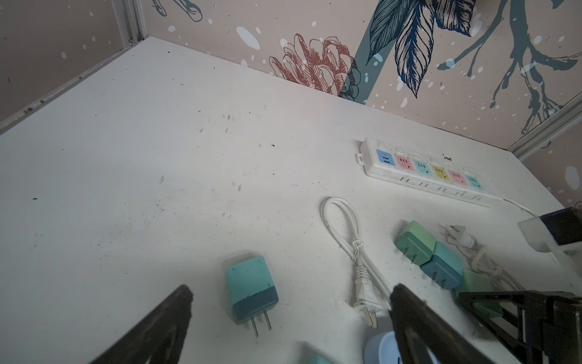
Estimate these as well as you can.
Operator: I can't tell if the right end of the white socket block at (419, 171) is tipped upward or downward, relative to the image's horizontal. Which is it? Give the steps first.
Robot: Ends: right (504, 196); left (357, 152)
Result: down
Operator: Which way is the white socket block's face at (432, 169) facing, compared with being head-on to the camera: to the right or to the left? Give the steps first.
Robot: Normal (right, down, forward): x=0.28, y=-0.61, z=-0.74
Result: right
